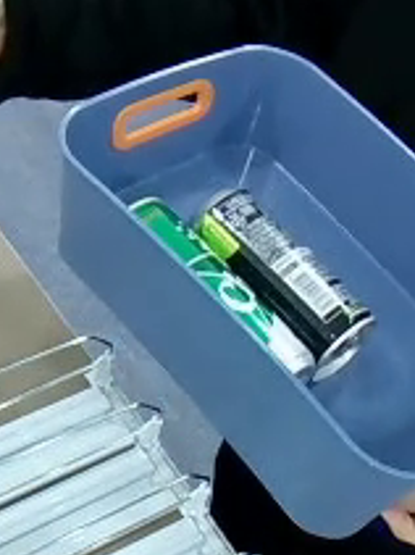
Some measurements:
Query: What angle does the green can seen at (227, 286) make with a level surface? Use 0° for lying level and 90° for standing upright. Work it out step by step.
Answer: Ends: lower (312, 376); upper (139, 199)
Axis, upper to lower (right, down, forward): (0.67, 0.68, -0.30)
Up: (0.23, -0.66, -0.72)
Result: 4 degrees
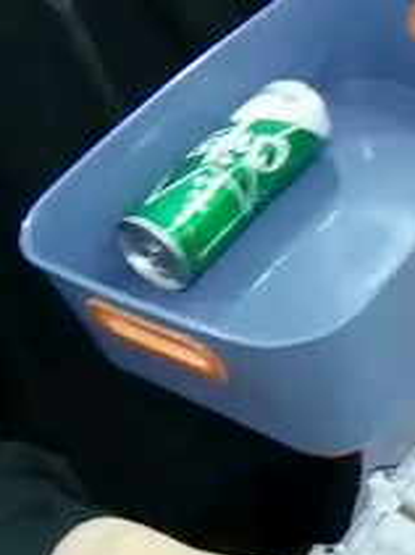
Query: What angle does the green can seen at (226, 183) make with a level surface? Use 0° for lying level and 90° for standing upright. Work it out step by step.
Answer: Ends: lower (139, 275); upper (318, 95)
Axis, upper to lower (right, down, forward): (-0.62, 0.70, -0.35)
Up: (-0.28, -0.66, -0.69)
Result: 3 degrees
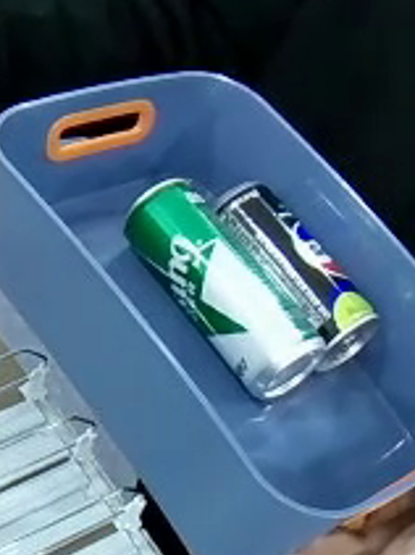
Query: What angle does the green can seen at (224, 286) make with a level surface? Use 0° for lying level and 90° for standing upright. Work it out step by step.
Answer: Ends: upper (145, 192); lower (299, 383)
Axis, lower to upper (right, down, forward): (-0.59, -0.73, 0.34)
Up: (0.28, -0.66, -0.69)
Result: 5 degrees
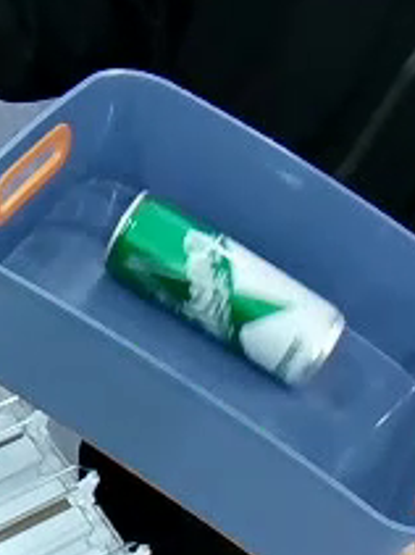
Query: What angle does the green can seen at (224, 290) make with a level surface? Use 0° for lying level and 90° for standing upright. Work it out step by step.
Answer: Ends: left (119, 224); right (327, 359)
Axis, right to left (right, down, forward): (-0.84, -0.53, 0.10)
Up: (0.33, -0.64, -0.69)
Result: 0 degrees
